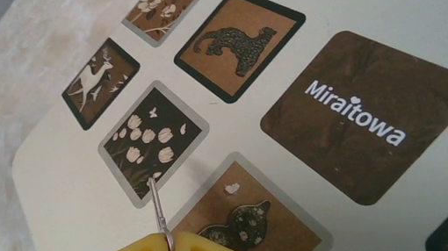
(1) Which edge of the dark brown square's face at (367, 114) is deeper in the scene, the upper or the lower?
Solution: Upper
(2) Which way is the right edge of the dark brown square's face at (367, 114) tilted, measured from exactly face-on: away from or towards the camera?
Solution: Towards
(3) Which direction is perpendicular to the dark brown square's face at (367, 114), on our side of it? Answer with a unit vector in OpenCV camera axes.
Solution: x=-0.45, y=-0.40, z=-0.80
